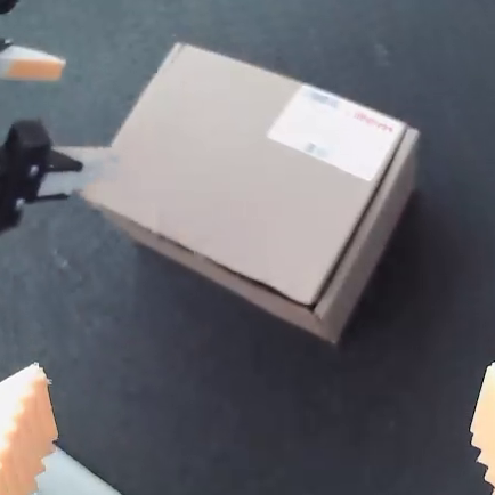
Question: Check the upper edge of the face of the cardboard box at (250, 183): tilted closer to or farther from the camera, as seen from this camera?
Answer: farther

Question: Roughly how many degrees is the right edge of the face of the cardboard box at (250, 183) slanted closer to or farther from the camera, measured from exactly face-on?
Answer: closer by 13 degrees

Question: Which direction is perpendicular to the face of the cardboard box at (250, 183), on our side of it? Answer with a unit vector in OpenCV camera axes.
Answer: x=-0.22, y=-0.29, z=-0.93

